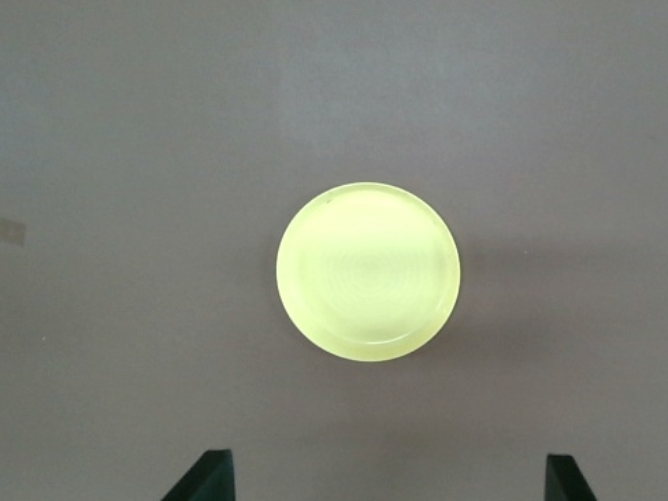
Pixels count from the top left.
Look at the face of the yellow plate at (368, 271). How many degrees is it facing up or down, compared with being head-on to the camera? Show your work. Normal (right, down, forward): [-0.15, 0.16, -0.98]
Result: Down by 11 degrees.
